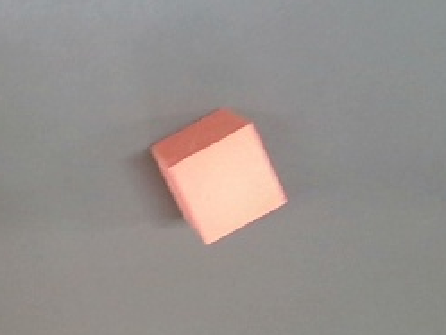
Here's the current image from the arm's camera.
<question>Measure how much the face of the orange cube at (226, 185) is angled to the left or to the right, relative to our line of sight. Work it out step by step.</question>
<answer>Normal (right, down, forward): [0.30, 0.23, -0.92]
Result: right by 18 degrees</answer>
